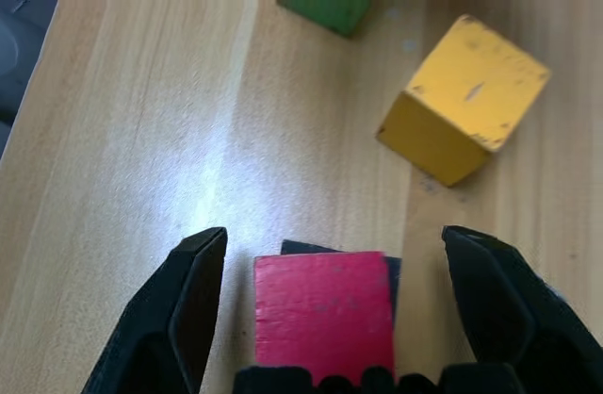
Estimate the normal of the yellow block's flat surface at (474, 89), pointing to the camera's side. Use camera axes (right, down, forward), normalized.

x=0.07, y=-0.30, z=-0.95

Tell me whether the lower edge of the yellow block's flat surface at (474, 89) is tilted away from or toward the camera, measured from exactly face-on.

toward the camera

